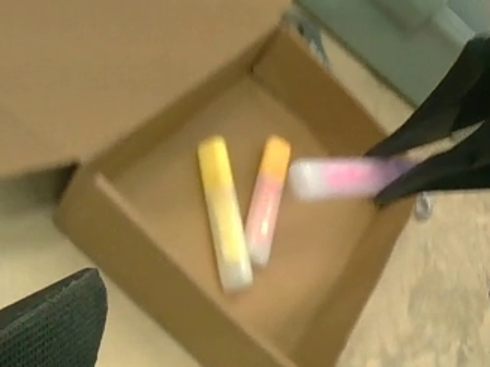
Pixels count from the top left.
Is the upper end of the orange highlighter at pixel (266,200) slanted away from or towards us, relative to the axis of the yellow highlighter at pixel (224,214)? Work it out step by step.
Ends: upper (279,137); lower (252,265)
Axis, lower to upper (right, down, forward): [0.19, -0.77, 0.60]
Other ends: upper (209,137); lower (238,291)
Other axis, lower to upper: [-0.18, -0.89, 0.43]
Result: Away from us
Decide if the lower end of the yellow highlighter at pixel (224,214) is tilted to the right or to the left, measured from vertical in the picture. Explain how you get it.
Ends: lower (238,291); upper (209,137)
Result: To the right
